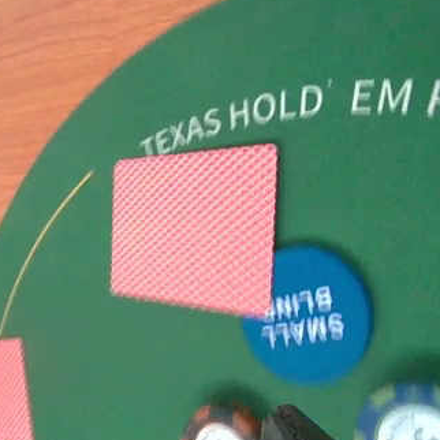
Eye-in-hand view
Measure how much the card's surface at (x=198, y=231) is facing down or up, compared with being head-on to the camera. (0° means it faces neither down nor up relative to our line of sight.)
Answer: up by 1 degree
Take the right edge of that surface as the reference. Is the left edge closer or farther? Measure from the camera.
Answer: farther
